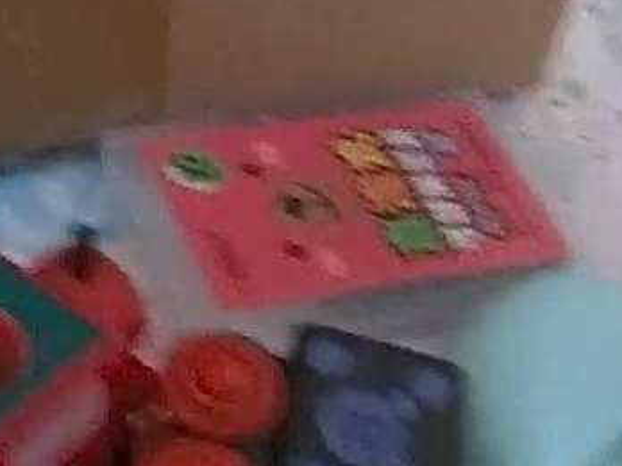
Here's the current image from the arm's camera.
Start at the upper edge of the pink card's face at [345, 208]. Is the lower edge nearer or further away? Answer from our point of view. nearer
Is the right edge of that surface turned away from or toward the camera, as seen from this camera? away
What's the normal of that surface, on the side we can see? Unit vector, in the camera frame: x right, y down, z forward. x=0.22, y=-0.69, z=-0.69
